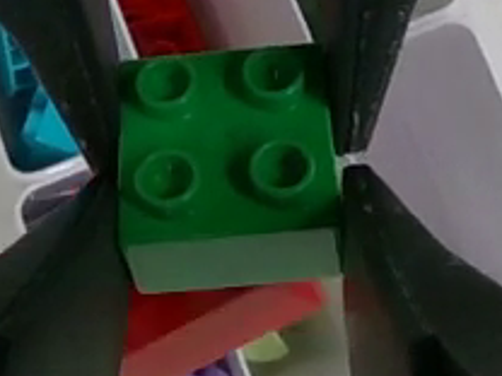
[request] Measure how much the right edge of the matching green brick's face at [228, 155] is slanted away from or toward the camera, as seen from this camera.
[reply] toward by 6°
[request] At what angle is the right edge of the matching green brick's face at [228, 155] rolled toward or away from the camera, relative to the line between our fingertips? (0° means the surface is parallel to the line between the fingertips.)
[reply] toward by 3°
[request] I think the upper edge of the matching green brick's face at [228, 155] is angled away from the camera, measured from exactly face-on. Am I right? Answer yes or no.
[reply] yes
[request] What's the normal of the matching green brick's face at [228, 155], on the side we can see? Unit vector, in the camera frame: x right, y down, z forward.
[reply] [-0.08, -0.37, -0.93]
